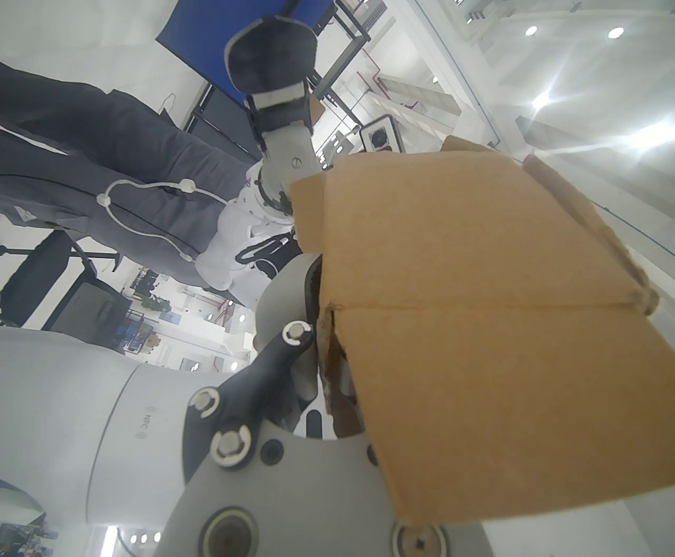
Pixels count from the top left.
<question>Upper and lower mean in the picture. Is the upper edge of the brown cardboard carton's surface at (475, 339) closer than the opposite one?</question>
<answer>no</answer>
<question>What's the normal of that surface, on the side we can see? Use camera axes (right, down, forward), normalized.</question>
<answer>(0.03, -0.54, -0.84)</answer>
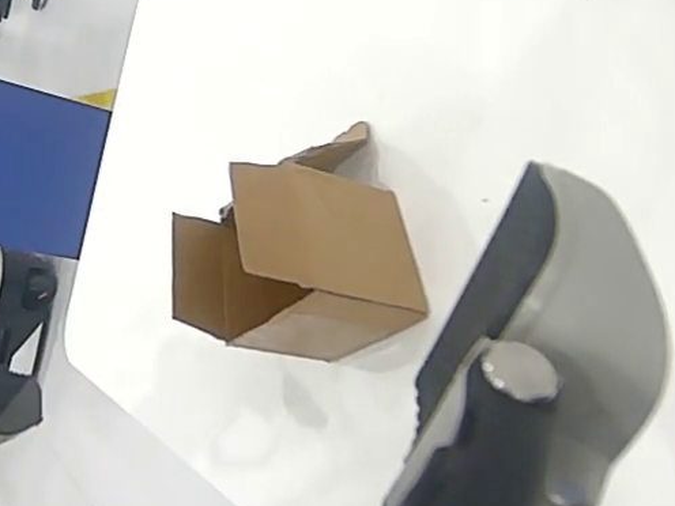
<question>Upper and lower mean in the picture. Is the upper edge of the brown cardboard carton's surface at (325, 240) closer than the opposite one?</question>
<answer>no</answer>
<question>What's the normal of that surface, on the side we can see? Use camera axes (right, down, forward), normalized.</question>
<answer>(0.58, -0.44, -0.69)</answer>
